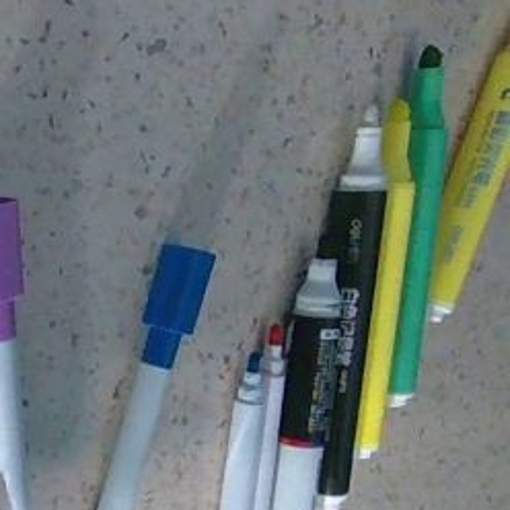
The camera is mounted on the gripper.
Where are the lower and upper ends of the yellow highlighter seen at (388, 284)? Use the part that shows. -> (368, 458) and (408, 100)
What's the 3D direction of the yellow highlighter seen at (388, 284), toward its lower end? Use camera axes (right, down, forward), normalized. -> [-0.03, 0.99, 0.15]
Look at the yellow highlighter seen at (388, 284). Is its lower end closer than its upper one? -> no
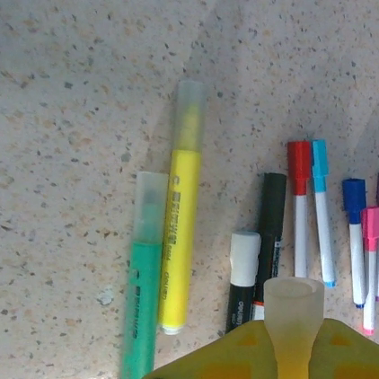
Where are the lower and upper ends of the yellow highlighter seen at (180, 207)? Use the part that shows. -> (168, 334) and (194, 80)
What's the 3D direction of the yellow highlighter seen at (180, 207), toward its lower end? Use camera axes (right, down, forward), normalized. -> [-0.11, 0.99, 0.03]
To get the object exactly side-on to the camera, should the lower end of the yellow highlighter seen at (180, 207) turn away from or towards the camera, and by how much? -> turn it 5° towards the camera
